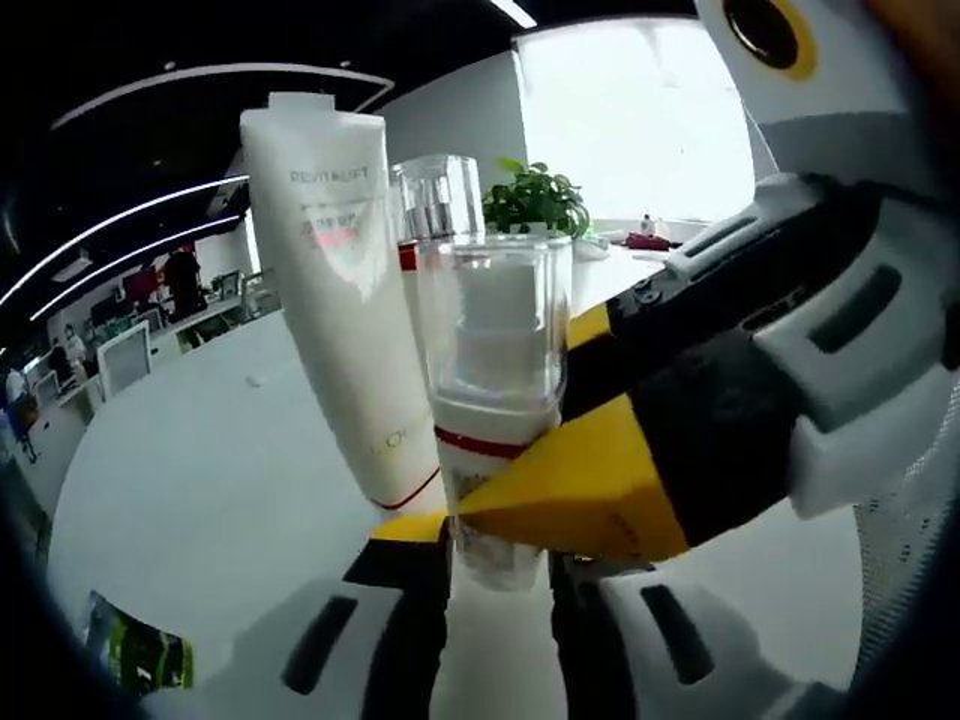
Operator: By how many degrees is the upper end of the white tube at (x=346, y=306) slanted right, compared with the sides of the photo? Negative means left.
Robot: -13
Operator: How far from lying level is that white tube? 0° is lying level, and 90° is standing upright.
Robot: 85°.
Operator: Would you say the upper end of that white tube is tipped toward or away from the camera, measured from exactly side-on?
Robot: Toward the camera.
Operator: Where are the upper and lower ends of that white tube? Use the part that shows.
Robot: (x=320, y=90) and (x=415, y=517)
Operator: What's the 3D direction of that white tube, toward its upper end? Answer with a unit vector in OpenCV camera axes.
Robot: (-0.15, -0.93, -0.34)
